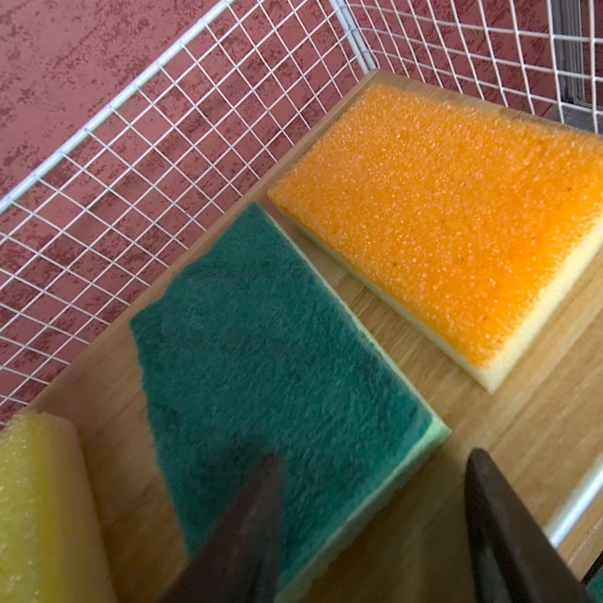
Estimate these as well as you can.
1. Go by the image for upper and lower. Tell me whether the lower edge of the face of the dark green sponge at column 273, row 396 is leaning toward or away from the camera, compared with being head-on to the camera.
toward the camera
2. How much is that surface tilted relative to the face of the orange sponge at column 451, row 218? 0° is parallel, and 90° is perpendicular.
1 degree
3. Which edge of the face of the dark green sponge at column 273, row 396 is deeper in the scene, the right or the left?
the left edge
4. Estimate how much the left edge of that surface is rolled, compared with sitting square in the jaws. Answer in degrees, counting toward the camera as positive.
-24
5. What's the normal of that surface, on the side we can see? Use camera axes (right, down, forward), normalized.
(-0.52, -0.48, -0.71)
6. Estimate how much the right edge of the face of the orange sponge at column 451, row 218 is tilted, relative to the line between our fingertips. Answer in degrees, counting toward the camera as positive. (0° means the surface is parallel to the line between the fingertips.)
24
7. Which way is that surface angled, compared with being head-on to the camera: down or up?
up
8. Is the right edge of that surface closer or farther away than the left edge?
closer
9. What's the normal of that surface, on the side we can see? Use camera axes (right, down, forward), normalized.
(-0.53, -0.46, -0.71)
